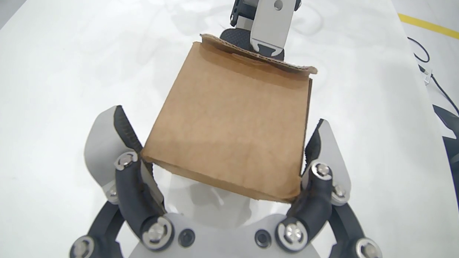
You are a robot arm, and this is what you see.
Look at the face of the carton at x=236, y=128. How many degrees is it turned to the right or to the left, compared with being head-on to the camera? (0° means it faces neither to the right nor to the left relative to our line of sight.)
9 deg right.
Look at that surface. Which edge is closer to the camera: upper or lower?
Lower.
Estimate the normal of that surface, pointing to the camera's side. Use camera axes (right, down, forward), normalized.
(0.12, -0.34, -0.93)
